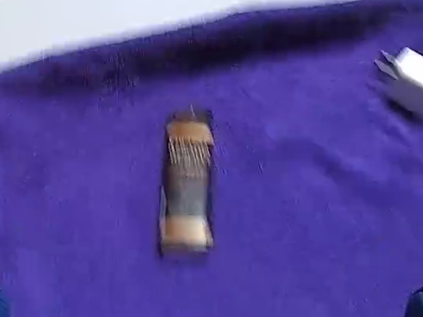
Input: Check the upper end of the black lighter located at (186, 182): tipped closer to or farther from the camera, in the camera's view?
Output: Farther
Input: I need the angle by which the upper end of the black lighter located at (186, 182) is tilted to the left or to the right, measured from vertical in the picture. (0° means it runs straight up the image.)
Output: 3° right
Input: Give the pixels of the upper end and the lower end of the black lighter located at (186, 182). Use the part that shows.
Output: (190, 109) and (183, 255)
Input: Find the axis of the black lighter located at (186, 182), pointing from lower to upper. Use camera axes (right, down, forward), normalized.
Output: x=0.01, y=-0.79, z=0.61
